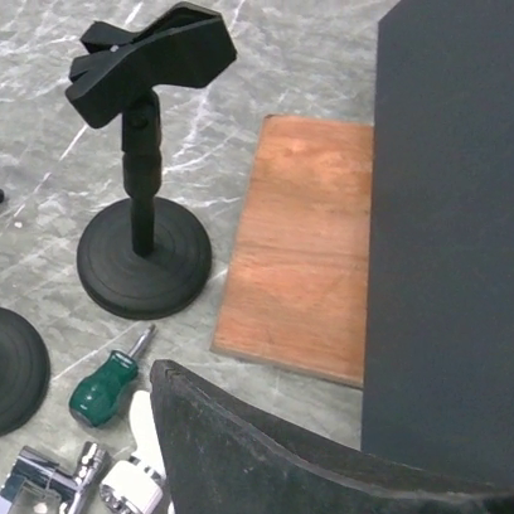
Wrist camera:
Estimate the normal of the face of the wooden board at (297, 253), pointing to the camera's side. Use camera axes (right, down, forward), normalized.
(0.15, -0.44, -0.88)
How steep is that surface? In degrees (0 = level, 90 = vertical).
1°.
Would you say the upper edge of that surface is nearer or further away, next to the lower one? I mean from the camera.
Further away.
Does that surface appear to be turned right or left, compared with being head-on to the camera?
Right.
